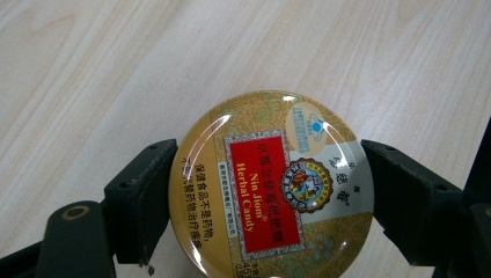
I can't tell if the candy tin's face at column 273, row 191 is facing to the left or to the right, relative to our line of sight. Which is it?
right
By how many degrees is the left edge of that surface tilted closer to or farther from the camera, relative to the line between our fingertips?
4 deg closer
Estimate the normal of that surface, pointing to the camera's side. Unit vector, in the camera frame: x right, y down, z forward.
[0.08, -0.13, -0.99]
